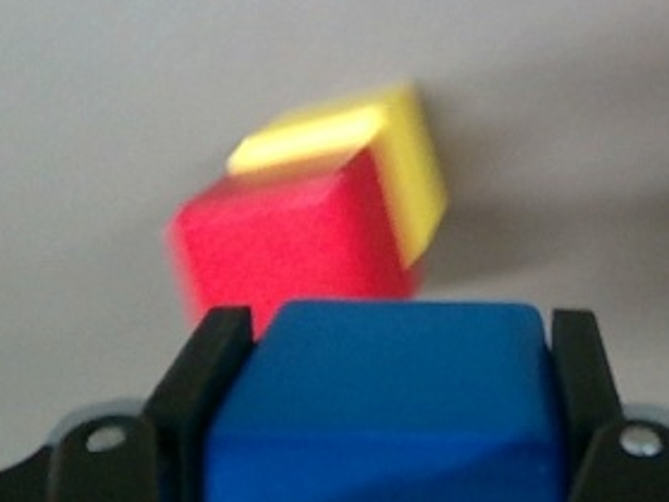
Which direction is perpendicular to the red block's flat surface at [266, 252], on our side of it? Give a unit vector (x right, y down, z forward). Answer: x=-0.34, y=0.34, z=-0.88
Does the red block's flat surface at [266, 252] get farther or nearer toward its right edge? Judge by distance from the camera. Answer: Nearer.
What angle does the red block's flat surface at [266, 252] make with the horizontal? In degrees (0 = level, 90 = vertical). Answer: 5 degrees.
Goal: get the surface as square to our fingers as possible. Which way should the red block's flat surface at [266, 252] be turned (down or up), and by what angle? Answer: 0 degrees.
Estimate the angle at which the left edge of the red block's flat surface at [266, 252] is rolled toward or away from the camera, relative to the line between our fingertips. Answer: 12 degrees away.
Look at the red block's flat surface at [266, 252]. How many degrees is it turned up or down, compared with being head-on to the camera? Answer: 21 degrees down.
